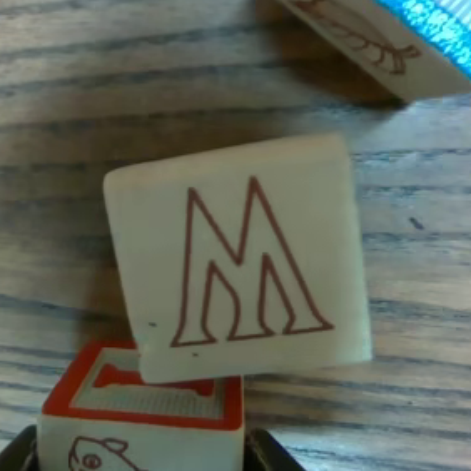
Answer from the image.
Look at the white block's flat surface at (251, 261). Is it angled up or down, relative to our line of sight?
down

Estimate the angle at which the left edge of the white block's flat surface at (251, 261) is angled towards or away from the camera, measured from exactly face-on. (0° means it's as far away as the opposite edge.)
0 deg

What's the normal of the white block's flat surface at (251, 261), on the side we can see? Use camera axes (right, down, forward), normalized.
(-0.03, 0.16, -0.99)

